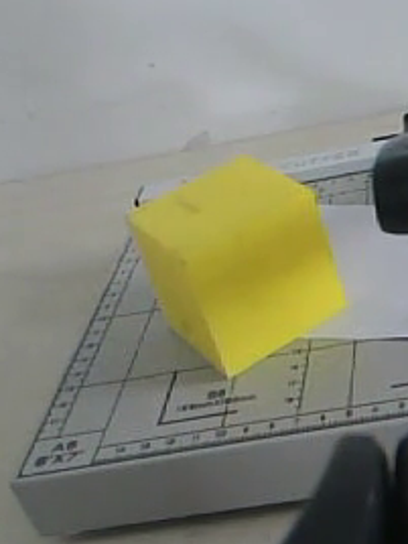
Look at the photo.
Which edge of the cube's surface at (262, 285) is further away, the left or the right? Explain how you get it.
Normal (right, down, forward): x=0.42, y=0.35, z=-0.84
Result: right
